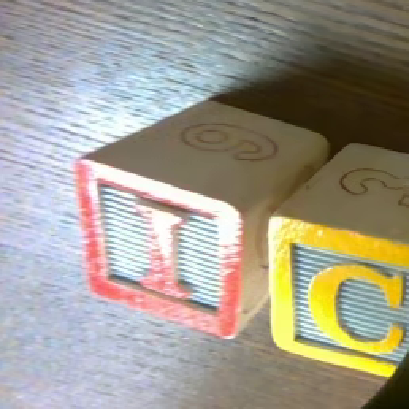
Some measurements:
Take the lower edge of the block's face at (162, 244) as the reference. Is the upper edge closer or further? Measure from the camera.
closer

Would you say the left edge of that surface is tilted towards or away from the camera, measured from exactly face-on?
away from the camera

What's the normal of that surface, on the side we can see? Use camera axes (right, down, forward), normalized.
[-0.59, 0.46, -0.67]

